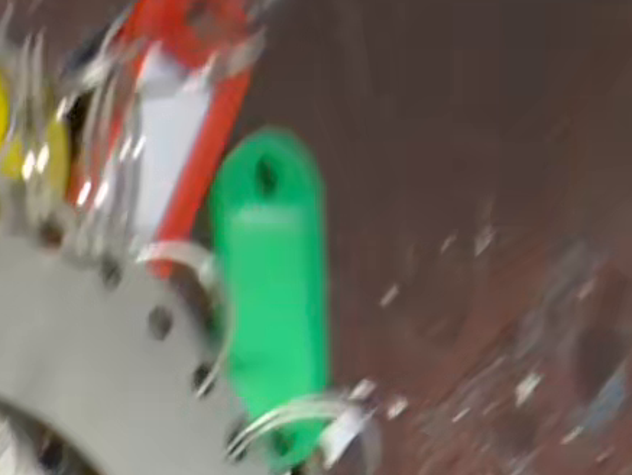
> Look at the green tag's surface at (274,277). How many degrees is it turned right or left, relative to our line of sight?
49 deg right.
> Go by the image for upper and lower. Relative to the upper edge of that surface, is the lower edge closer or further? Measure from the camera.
Closer.
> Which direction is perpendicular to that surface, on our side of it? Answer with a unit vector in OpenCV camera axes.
x=0.74, y=-0.32, z=-0.60
